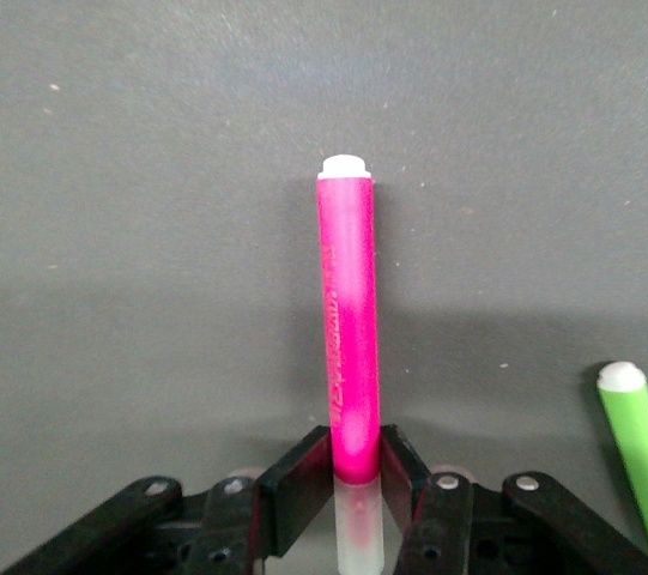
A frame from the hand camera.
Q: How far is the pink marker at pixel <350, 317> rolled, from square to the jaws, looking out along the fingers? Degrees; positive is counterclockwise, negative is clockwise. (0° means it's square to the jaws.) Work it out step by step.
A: Ends: lower <357, 484>; upper <343, 155>
Axis, upper to lower (right, down, forward): (0.05, 0.98, 0.20)
Fingers: (0.14, -0.08, 0.99)
Result: 0
